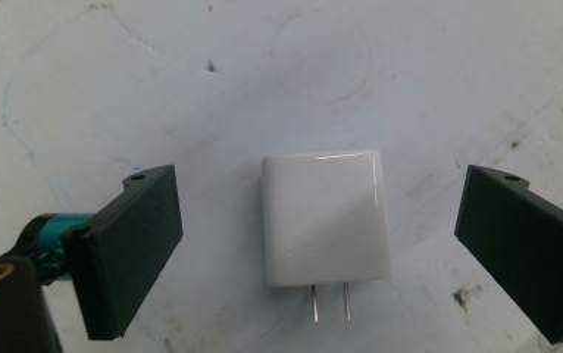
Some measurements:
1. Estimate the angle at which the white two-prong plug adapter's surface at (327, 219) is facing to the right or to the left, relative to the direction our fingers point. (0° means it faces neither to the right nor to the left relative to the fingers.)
To the left by 2°
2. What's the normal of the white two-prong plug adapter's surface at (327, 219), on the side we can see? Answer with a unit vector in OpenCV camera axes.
x=-0.05, y=-0.16, z=-0.99
